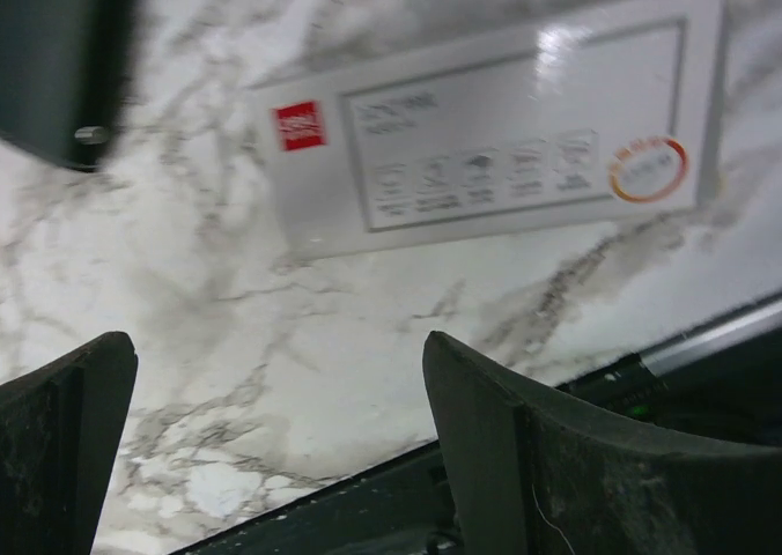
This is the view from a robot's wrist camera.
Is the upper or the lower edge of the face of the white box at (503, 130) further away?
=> Lower
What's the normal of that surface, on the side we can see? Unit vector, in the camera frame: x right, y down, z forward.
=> (-0.03, 0.52, -0.86)
